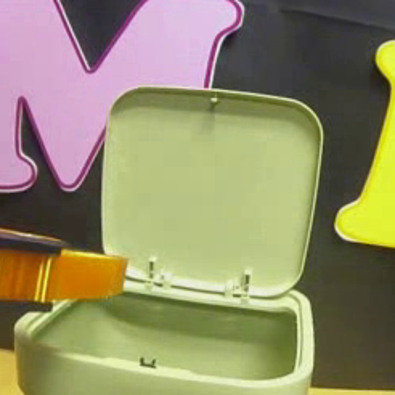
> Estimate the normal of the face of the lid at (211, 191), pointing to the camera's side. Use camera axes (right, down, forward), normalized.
[-0.18, 0.21, -0.96]
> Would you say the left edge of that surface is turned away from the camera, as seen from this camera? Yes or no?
Yes.
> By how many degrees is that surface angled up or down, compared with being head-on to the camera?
Down by 12°.
